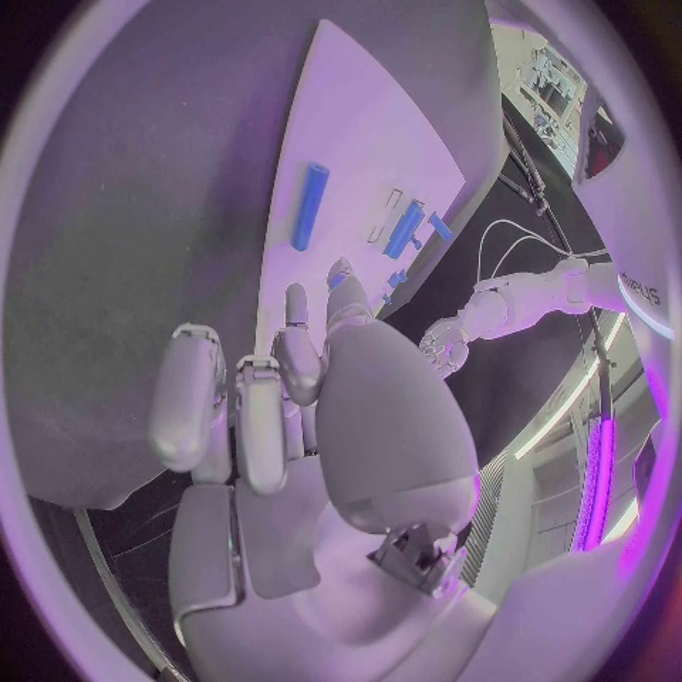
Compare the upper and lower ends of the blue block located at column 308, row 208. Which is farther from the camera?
Lower.

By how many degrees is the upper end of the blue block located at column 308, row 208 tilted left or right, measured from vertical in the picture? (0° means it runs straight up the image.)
14° right.

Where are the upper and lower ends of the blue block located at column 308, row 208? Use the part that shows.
column 319, row 165 and column 298, row 250

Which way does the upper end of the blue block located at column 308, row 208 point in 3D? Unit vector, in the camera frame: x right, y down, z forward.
(0.37, -0.57, -0.73)

